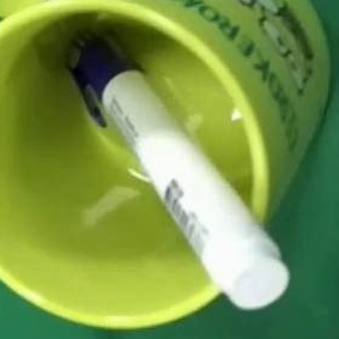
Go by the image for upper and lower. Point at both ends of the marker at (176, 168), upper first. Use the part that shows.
(80, 39) and (275, 300)
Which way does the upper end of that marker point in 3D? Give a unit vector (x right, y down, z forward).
(-0.35, -0.49, 0.80)
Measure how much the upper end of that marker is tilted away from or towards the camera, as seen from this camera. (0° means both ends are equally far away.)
55° away from the camera
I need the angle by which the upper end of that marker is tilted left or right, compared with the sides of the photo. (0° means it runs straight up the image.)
37° left
